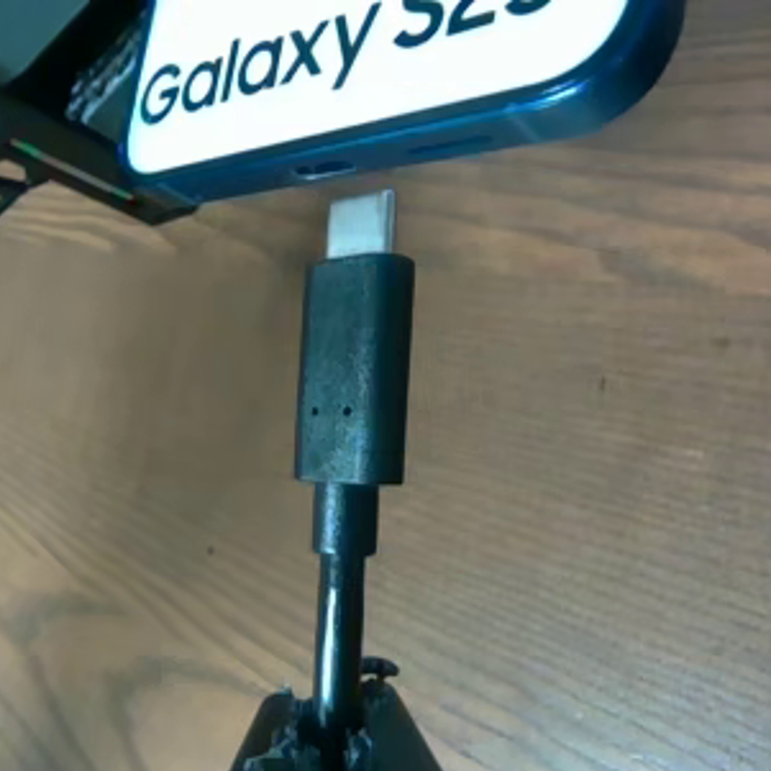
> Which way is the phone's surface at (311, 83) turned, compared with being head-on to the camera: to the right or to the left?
Left.
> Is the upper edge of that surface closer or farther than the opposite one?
Farther.
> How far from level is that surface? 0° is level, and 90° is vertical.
8 degrees.
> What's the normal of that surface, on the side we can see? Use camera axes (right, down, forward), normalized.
[-0.53, -0.21, -0.82]
